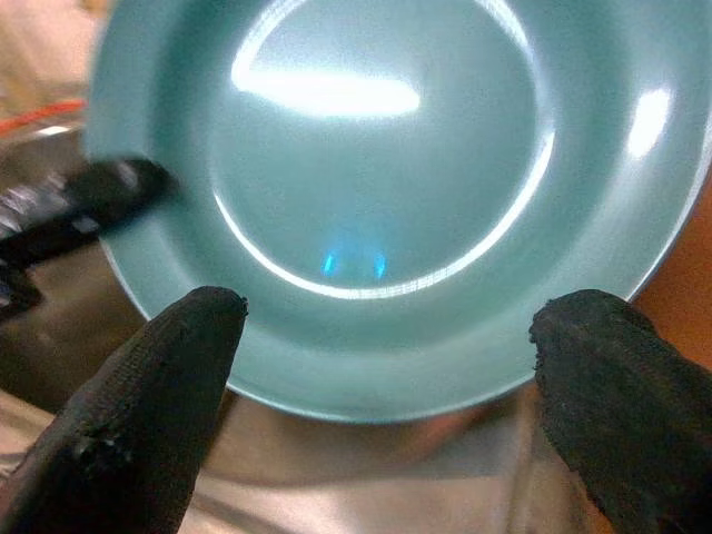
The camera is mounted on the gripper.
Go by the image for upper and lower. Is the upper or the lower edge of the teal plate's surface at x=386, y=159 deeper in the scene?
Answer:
Upper
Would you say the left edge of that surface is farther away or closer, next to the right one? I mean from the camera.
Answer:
Farther away
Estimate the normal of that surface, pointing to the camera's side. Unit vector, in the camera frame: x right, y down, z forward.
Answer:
x=-0.34, y=-0.07, z=-0.94
